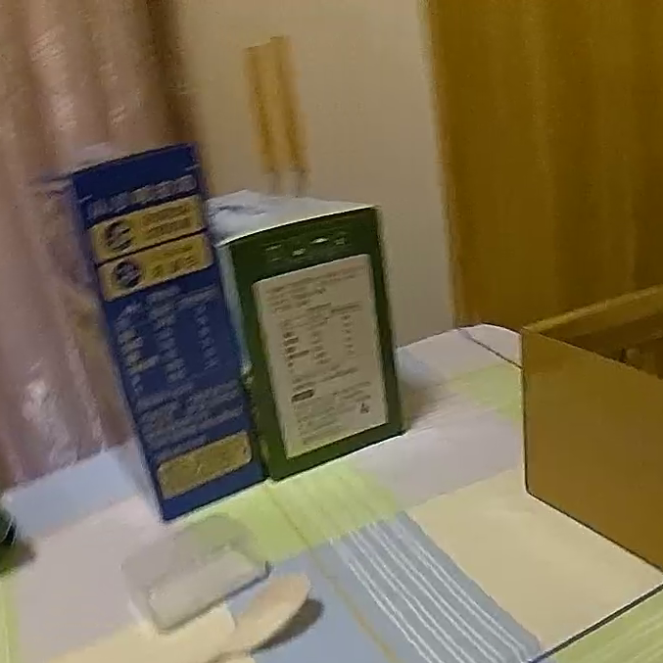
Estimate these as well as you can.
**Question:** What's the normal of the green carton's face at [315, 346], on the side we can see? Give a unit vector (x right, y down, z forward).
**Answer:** (0.44, 0.22, -0.87)

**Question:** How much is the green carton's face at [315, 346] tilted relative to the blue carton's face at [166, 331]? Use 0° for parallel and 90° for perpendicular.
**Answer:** 2°

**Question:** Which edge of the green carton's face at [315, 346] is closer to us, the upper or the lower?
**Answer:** Upper

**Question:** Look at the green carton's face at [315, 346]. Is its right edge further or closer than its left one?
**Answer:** Further

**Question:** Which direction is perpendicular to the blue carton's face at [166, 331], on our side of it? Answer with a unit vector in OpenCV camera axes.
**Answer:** (0.47, 0.21, -0.85)

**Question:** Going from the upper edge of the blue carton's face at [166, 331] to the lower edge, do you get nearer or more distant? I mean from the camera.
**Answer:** More distant

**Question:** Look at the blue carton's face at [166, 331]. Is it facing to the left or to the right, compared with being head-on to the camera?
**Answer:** Right

